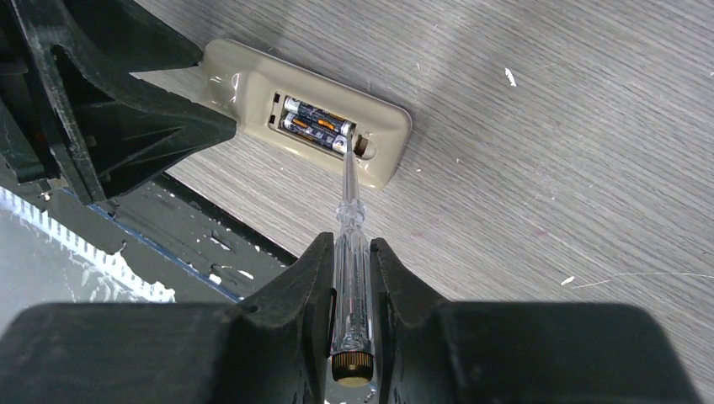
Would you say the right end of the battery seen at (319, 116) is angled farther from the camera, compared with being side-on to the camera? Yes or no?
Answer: no
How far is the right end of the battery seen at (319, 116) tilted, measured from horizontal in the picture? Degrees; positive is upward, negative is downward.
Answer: -23
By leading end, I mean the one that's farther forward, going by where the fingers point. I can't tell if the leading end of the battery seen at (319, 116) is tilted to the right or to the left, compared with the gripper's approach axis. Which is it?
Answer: to the left
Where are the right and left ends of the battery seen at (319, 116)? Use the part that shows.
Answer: (352, 130) and (285, 101)
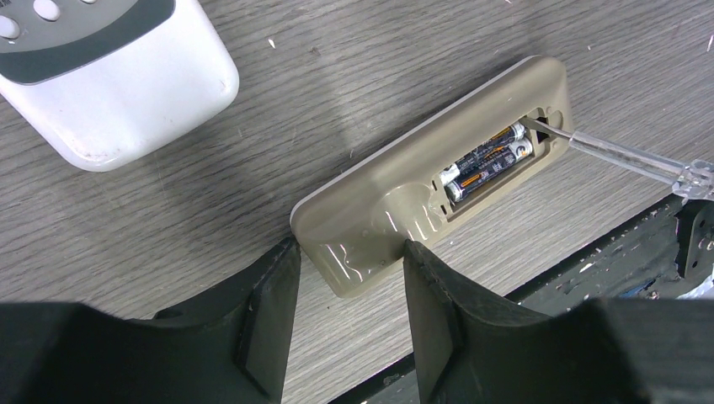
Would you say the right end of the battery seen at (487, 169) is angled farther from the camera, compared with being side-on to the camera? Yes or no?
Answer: yes
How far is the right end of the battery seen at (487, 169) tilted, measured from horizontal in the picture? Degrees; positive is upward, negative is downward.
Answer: 33
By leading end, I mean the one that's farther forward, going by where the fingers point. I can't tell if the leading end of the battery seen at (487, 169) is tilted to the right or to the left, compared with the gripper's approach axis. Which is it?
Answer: to the right
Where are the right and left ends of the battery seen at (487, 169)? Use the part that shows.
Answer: (530, 141) and (447, 195)
